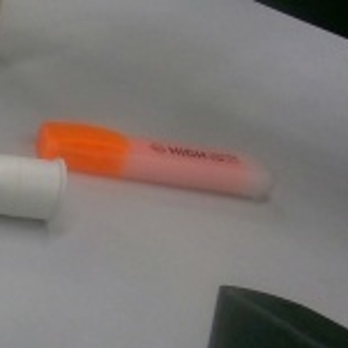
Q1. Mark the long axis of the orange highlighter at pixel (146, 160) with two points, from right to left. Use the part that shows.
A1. (272, 184) and (37, 139)

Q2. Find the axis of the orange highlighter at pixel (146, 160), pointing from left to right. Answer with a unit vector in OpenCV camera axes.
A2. x=0.86, y=0.21, z=0.46

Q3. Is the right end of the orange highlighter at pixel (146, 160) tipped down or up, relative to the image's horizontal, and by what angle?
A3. Down by 11 degrees

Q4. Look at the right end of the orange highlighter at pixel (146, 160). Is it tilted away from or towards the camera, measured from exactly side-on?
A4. Away

